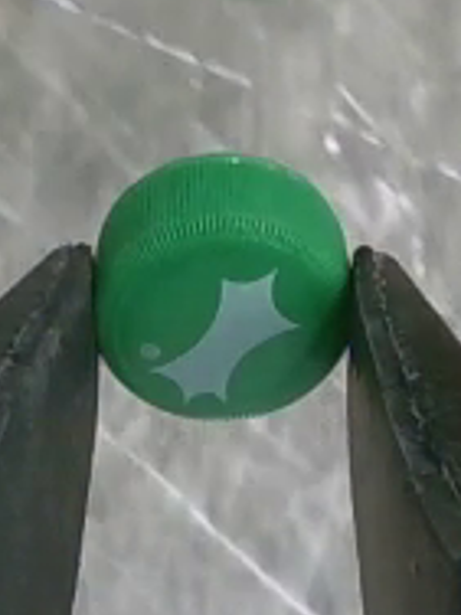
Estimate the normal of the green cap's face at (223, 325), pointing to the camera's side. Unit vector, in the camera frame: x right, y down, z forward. x=0.01, y=0.61, z=-0.79
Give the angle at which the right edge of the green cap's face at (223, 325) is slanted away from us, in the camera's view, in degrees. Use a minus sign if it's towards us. 0
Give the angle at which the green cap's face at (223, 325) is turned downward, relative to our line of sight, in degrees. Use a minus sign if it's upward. 39
